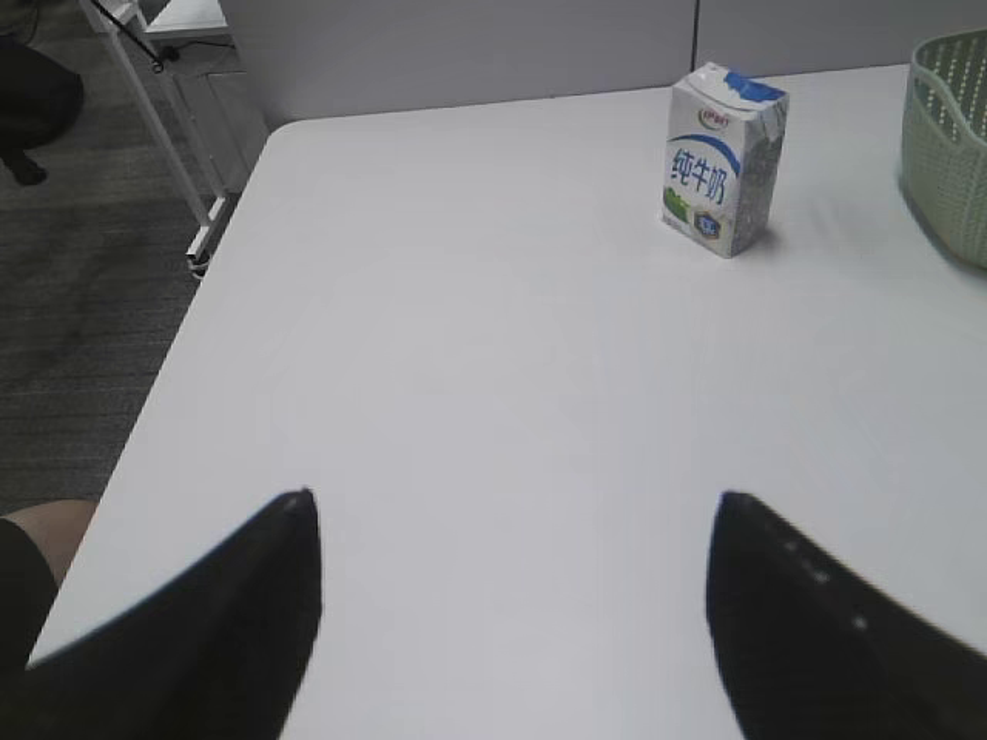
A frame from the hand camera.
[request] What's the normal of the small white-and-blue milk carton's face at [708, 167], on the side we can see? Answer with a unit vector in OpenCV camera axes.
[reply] [-0.79, 0.52, -0.32]
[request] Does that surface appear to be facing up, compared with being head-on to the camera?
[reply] No.
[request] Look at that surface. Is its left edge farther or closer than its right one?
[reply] Farther.
